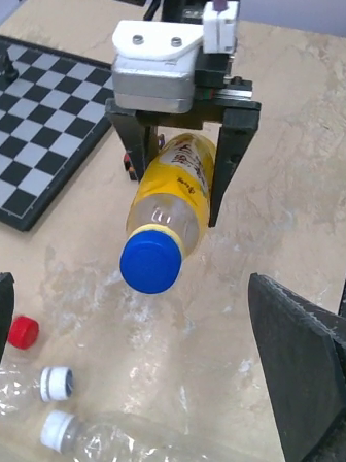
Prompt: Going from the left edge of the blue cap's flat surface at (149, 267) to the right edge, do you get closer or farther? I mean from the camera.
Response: closer

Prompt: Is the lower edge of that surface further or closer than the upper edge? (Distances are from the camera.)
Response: further

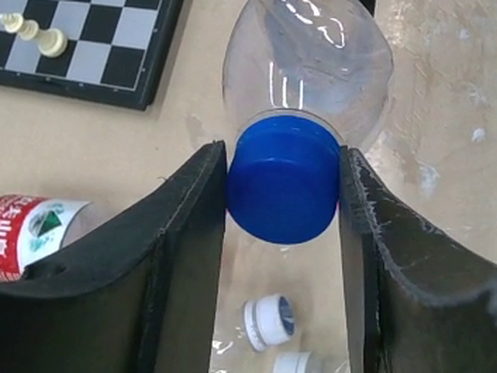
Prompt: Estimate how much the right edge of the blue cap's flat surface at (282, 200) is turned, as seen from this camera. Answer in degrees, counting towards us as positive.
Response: 5

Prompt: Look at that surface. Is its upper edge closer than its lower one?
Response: yes

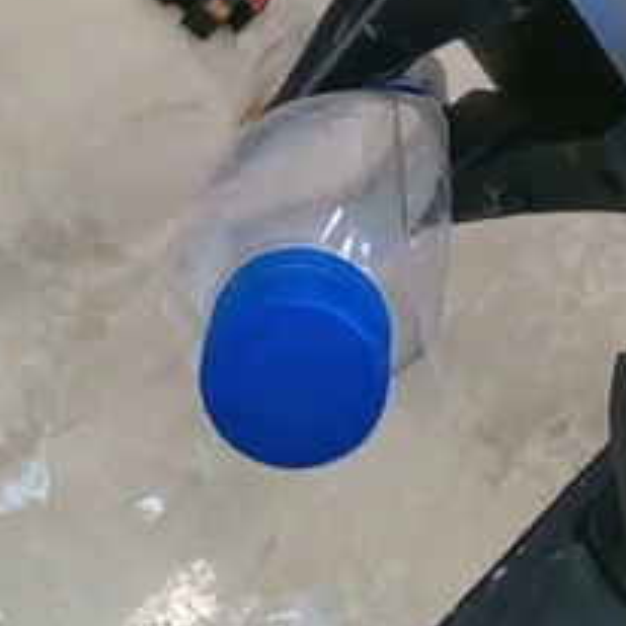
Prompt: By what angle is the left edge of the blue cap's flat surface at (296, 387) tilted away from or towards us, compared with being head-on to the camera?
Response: 0°

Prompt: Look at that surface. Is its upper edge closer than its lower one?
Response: yes

